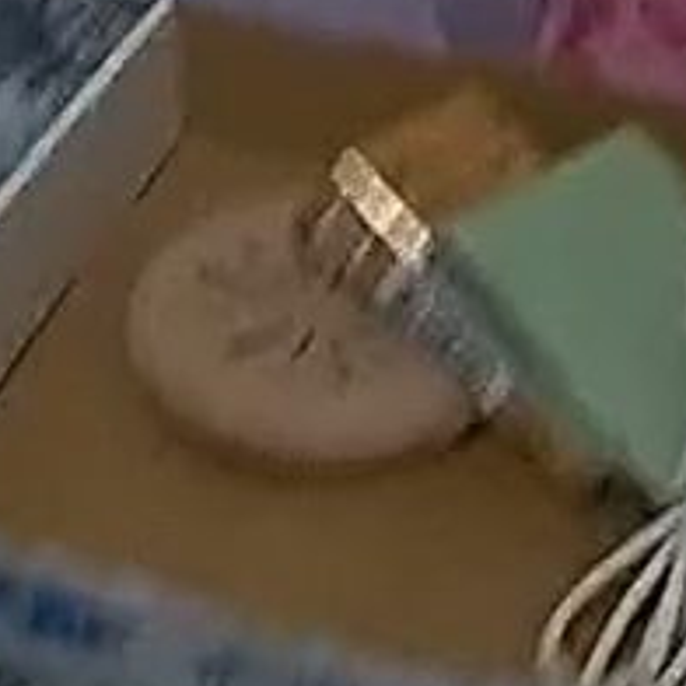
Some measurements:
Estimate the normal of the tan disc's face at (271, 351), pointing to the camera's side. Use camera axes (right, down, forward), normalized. x=0.03, y=-0.70, z=-0.71
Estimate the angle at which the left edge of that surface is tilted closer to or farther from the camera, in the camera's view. 1 degree closer
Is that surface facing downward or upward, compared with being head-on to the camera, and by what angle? 44 degrees up
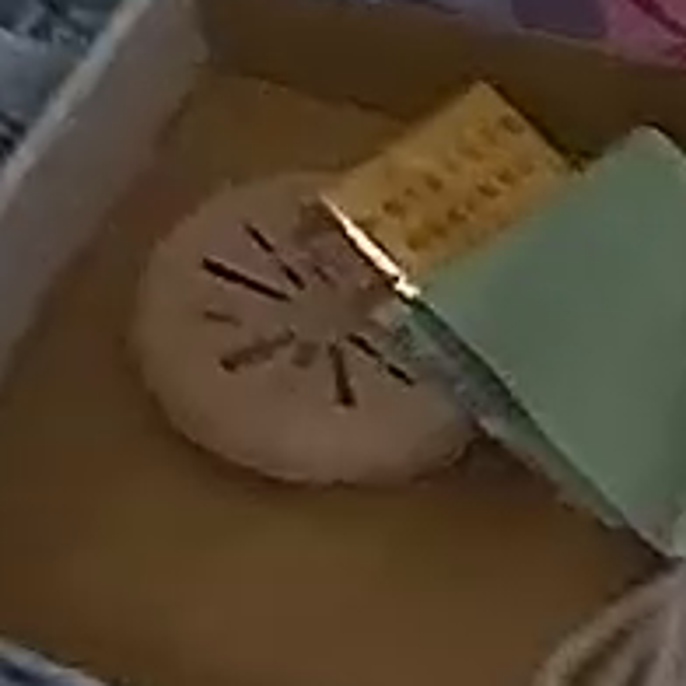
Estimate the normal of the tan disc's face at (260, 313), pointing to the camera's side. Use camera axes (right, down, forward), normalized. x=-0.05, y=-0.52, z=-0.85
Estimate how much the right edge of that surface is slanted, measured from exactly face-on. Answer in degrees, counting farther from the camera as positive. -5
